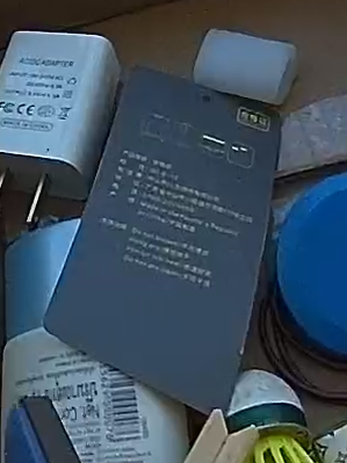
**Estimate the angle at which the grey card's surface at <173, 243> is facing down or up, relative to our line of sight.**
31 degrees up

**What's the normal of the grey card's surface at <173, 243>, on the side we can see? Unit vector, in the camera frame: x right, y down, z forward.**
[0.20, -0.52, -0.83]

